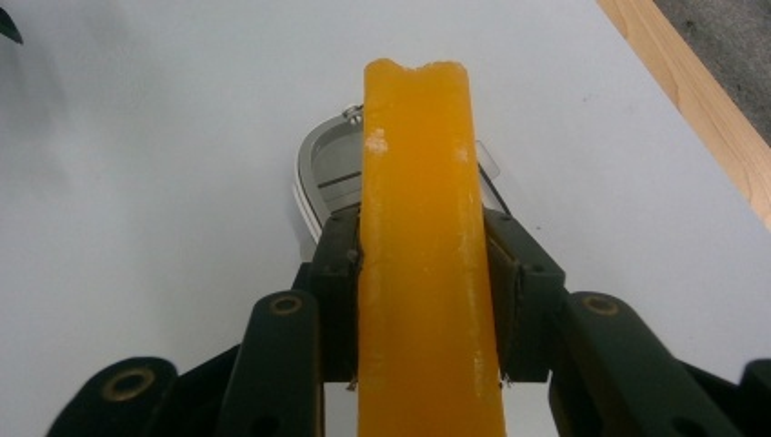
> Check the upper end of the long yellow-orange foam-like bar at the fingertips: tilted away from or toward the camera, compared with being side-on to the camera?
away from the camera
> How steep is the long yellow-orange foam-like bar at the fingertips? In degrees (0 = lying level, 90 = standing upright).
5 degrees
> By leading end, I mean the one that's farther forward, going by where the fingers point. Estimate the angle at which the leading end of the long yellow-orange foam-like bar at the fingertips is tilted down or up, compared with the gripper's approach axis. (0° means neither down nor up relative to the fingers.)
51 degrees up
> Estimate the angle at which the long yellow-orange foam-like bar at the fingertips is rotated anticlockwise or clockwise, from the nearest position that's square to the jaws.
4 degrees anticlockwise
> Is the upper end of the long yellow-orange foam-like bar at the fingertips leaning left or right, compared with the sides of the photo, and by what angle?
5 degrees left
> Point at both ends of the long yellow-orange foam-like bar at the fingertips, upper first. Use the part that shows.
406,58 and 438,436
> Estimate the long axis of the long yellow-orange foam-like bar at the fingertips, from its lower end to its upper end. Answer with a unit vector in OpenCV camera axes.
(-0.05, -0.93, 0.36)
